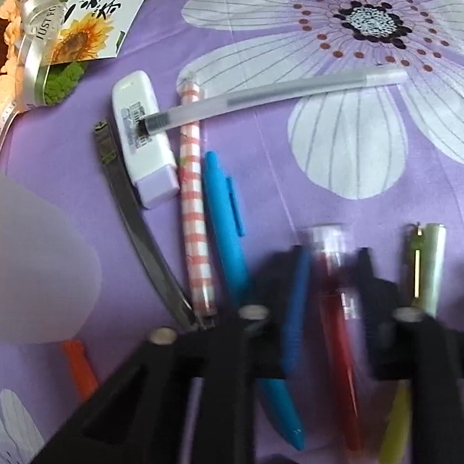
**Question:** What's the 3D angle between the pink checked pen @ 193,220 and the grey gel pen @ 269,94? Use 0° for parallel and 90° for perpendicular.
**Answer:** 79°.

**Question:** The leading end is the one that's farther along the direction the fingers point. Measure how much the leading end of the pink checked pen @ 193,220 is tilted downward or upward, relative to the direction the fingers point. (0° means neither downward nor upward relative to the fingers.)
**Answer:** Upward by 55°.

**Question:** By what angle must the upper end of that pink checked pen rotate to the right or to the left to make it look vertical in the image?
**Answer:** Turn it to the right by 5°.

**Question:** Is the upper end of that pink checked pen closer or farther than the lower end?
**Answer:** Farther.

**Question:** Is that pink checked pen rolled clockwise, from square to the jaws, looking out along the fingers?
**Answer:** No.

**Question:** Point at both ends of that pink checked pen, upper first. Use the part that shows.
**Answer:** 190,121 and 206,318

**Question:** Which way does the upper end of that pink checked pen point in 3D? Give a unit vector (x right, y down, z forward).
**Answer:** x=-0.11, y=-0.97, z=0.22

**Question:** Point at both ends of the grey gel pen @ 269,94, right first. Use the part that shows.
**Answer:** 407,73 and 135,128

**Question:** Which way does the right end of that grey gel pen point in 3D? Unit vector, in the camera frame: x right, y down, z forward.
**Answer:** x=0.95, y=-0.31, z=0.01

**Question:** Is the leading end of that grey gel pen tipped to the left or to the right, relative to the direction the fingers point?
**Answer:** To the right.

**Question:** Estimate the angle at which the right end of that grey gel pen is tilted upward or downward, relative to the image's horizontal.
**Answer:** Upward by 12°.

